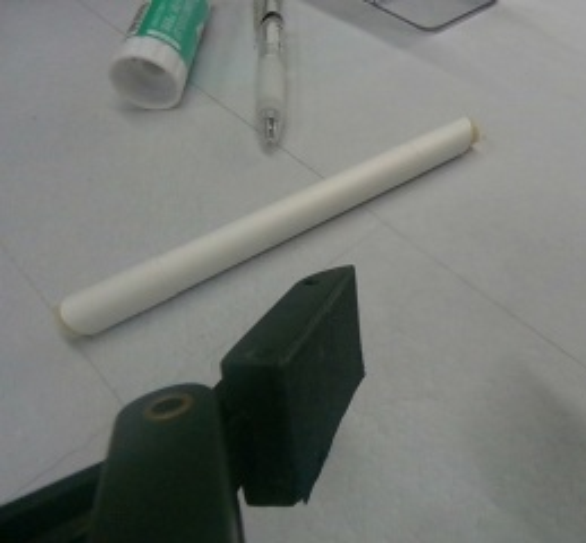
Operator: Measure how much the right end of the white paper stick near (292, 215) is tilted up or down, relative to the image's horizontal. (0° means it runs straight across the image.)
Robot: 25 degrees up
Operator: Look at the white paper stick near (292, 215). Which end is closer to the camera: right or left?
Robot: left
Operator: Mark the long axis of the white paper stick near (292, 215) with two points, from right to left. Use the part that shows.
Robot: (475, 128) and (64, 323)
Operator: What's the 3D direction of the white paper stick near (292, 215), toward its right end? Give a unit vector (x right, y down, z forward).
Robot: (0.87, -0.48, 0.09)
